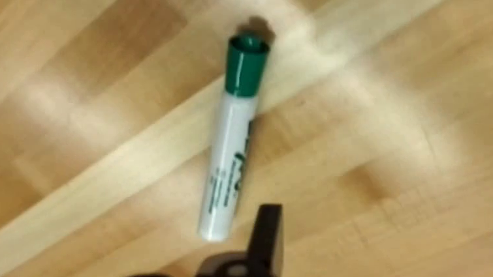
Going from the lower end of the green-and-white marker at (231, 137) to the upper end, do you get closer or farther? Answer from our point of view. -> closer
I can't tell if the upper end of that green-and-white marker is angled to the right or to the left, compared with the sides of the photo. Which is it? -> to the right
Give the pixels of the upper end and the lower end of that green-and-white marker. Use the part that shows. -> (251, 33) and (212, 241)
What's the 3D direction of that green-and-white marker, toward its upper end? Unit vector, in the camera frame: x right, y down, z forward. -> (0.17, -0.83, -0.52)
